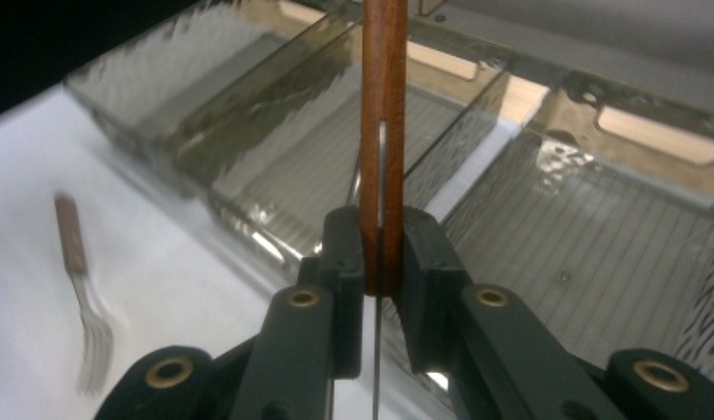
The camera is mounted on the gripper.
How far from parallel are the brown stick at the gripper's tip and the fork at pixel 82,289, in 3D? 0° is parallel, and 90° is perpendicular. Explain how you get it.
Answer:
Ends: upper 386,0; lower 379,294
Axis, lower to upper (right, down, forward): (0.02, -1.00, -0.08)
Other ends: upper 60,193; lower 106,387
Other axis, lower to upper: (-0.56, -0.65, 0.51)
Result: 53 degrees
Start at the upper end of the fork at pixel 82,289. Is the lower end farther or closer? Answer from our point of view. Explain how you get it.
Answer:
Ends: lower 106,387; upper 60,193
Axis, upper to lower (right, down, forward): (0.56, 0.65, -0.51)
Result: closer
